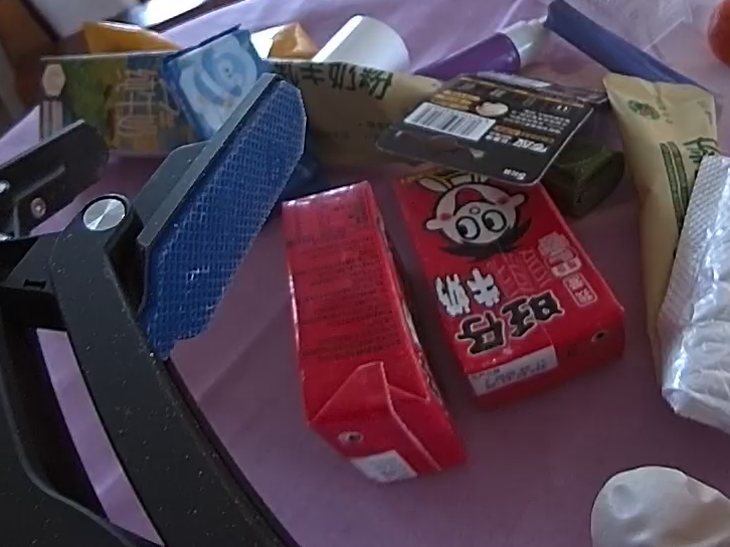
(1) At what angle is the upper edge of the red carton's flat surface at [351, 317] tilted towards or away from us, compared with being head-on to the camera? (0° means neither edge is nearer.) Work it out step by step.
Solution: Normal (right, down, forward): [-0.26, -0.62, -0.74]
Result: 36° away
